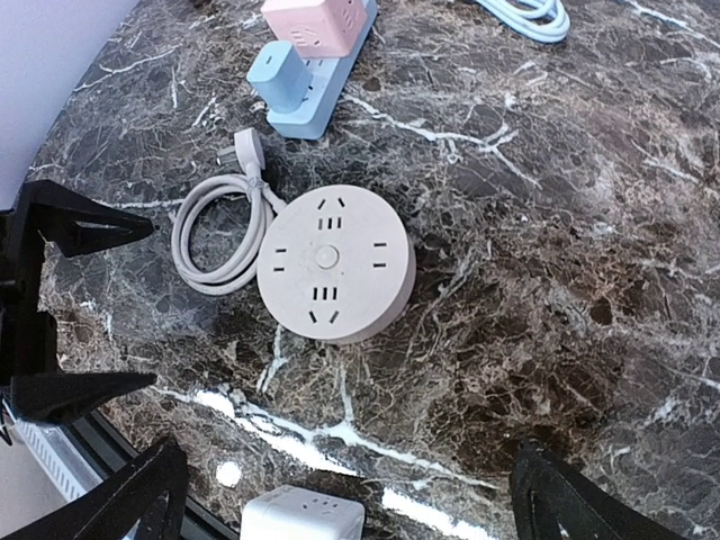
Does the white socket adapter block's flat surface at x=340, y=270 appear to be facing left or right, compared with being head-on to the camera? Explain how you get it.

Normal (right, down, forward): [-0.28, -0.27, -0.92]
Result: left

